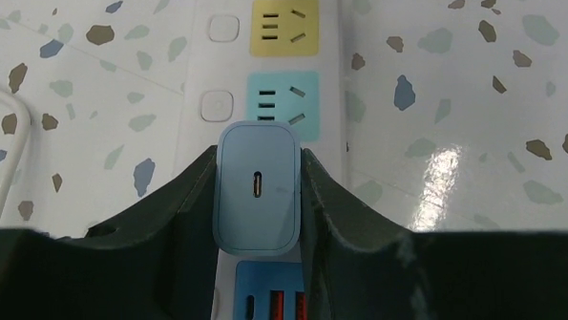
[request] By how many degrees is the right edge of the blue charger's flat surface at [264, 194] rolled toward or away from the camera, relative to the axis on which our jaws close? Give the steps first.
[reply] Normal (right, down, forward): x=-0.04, y=-0.19, z=-0.98
Line between the fingertips: x=1.00, y=0.00, z=0.02
Result: 4° toward the camera
